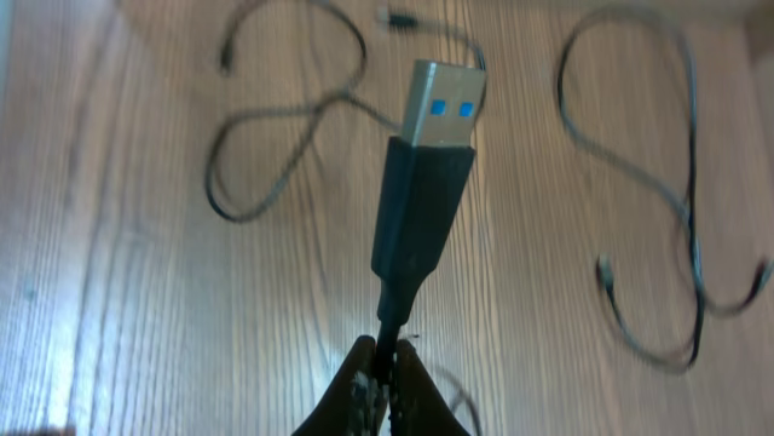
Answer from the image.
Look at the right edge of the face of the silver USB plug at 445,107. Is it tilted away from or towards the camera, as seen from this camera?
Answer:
away from the camera
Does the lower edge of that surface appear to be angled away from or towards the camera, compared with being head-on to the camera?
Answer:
away from the camera
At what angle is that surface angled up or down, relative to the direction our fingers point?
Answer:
1 degree down
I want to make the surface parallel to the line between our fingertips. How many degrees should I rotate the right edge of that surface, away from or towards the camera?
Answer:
turn it 24 degrees towards the camera
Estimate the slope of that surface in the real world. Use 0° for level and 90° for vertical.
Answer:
36 degrees
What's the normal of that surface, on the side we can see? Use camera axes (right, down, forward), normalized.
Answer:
[0.39, 0.42, -0.82]
